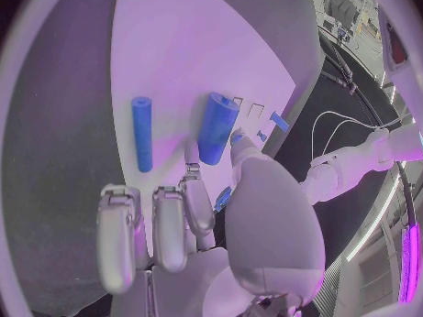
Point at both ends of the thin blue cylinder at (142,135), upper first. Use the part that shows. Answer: (141,97) and (146,172)
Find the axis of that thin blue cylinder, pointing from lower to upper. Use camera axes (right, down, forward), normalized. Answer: x=0.26, y=-0.75, z=-0.61
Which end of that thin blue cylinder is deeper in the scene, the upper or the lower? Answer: the lower end
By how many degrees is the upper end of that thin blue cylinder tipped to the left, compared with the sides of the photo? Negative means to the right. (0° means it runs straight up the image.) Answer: 4
